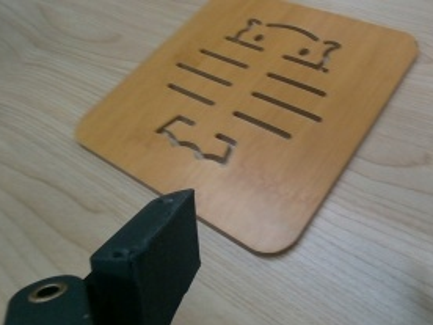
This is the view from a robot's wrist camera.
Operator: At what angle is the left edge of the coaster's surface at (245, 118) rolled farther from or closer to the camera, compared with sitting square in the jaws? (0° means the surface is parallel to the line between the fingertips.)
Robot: farther by 8 degrees
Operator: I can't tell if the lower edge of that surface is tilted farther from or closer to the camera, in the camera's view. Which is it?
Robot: closer
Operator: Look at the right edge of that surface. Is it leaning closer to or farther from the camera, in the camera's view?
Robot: closer
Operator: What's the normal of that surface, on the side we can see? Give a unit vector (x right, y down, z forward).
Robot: (-0.32, -0.55, -0.78)
